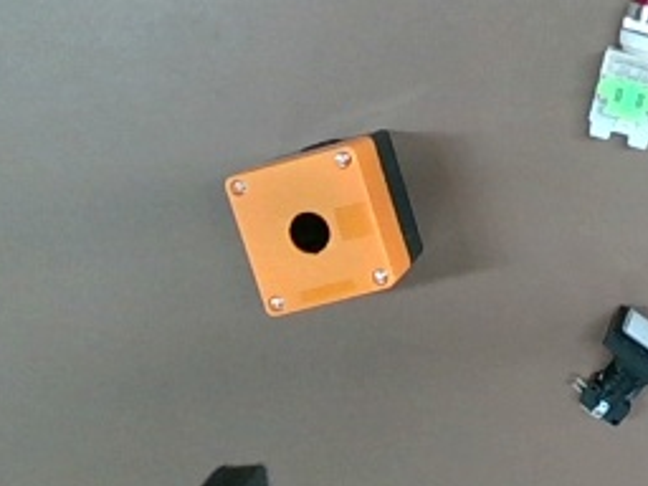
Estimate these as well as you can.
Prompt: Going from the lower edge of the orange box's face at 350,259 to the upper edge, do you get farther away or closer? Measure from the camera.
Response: Closer

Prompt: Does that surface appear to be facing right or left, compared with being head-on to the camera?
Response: Left

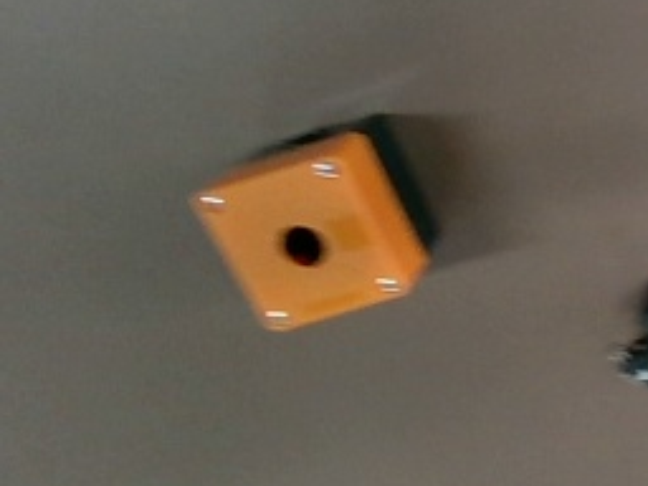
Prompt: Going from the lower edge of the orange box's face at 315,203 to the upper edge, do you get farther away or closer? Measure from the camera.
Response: Closer

